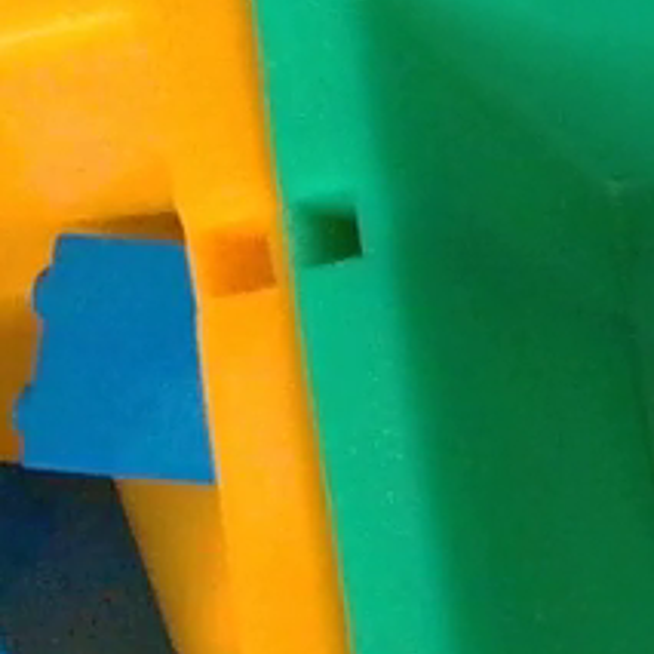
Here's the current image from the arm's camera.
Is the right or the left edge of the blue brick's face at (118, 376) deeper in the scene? left
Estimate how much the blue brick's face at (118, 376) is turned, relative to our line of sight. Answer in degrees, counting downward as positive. -6
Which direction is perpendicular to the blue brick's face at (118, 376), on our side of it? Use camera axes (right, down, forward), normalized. (-0.51, -0.12, -0.85)
